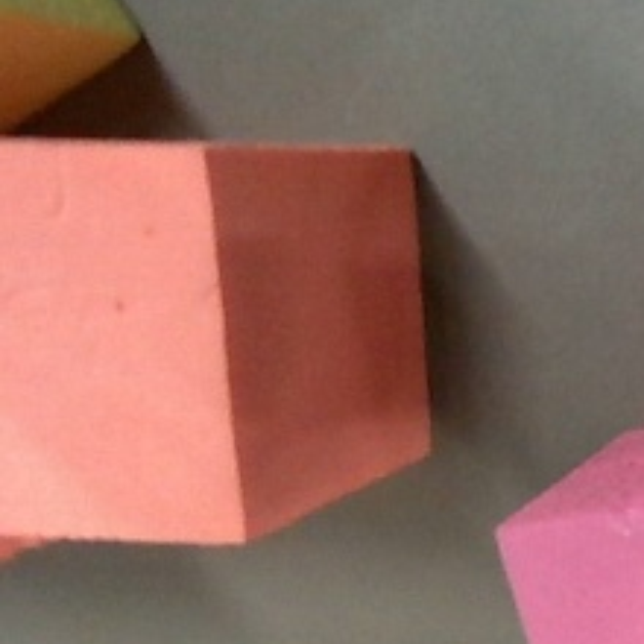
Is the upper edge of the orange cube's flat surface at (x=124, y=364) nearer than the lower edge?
Yep.

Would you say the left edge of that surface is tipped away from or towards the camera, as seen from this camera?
Away.

